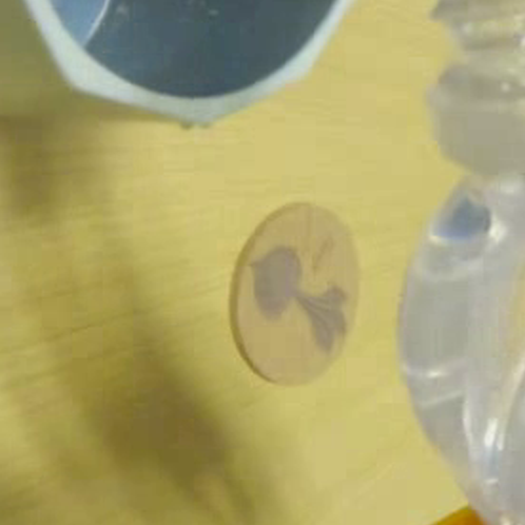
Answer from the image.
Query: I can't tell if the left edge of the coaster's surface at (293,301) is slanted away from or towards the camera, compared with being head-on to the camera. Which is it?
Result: towards the camera
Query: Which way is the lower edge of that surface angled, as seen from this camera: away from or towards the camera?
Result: away from the camera
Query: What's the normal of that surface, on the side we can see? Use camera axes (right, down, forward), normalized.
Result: [0.74, 0.09, -0.66]
